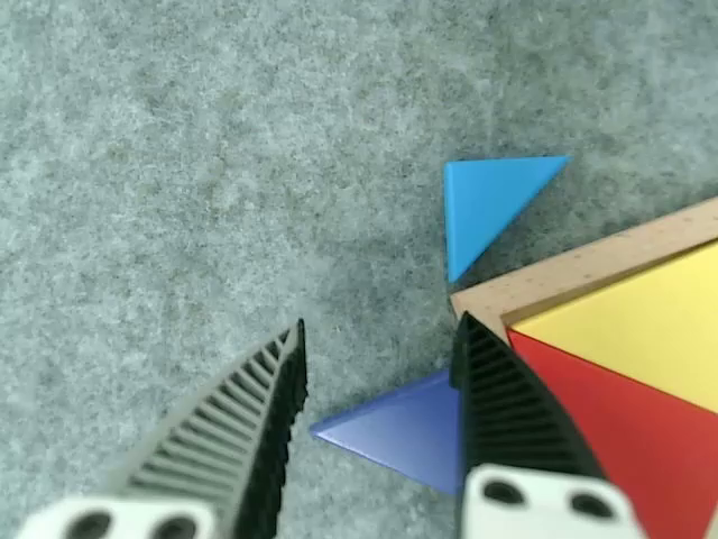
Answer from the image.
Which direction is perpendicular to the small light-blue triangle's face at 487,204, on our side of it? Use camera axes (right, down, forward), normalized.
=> (-0.10, -0.01, -1.00)
